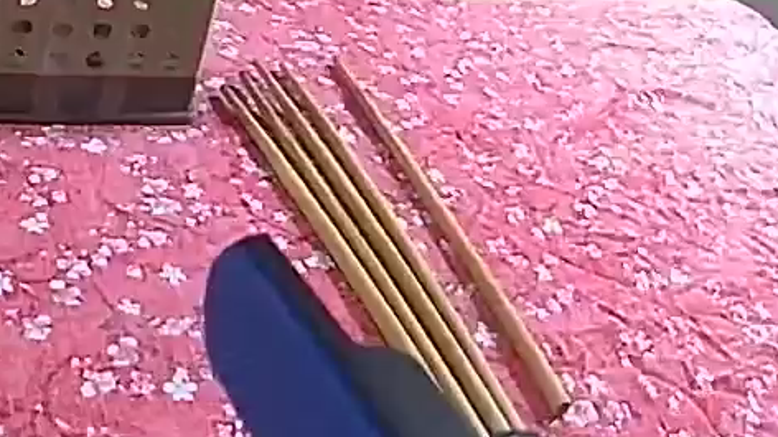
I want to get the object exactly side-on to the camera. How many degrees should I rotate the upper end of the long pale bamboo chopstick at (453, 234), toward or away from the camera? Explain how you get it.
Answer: Ends: upper (332, 61); lower (562, 412)
Axis, lower to upper (right, down, forward): [-0.38, -0.58, 0.72]
Result: turn it 45 degrees toward the camera
